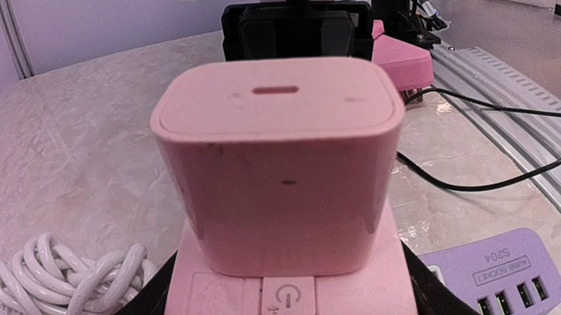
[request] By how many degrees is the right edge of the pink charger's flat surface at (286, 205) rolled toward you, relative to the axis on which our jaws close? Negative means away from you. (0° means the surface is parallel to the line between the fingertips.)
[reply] 1
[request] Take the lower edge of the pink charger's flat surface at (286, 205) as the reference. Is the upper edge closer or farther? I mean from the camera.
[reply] Closer
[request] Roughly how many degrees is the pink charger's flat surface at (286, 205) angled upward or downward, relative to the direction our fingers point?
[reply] Downward by 3°
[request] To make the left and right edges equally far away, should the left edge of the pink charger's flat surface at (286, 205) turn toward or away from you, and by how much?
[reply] 0°
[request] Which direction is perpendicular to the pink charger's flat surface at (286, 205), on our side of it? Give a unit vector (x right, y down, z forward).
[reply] (-0.02, 0.63, -0.78)
